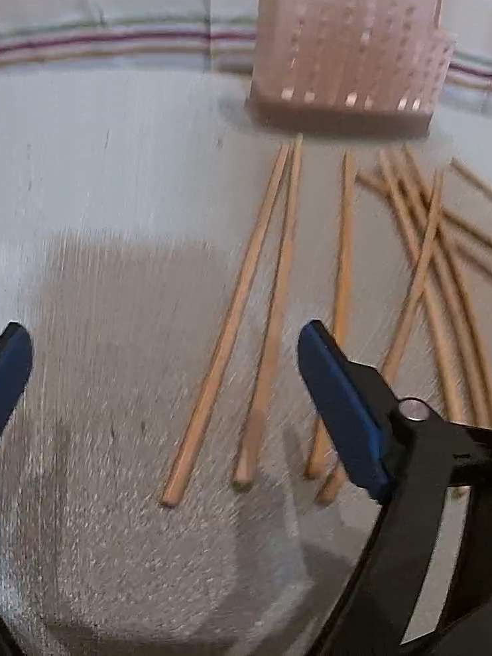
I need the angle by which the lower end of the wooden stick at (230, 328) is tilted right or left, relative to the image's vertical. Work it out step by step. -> Ends: lower (165, 506); upper (282, 144)
Result: 18 degrees left.
